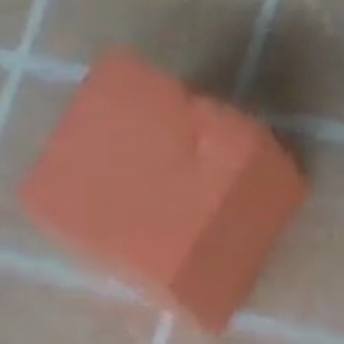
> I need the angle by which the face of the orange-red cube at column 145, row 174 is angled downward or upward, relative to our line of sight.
17° up.
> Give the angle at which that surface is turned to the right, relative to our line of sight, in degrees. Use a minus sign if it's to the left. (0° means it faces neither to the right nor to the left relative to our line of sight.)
-19
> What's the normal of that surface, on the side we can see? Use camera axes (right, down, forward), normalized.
[-0.29, -0.29, -0.91]
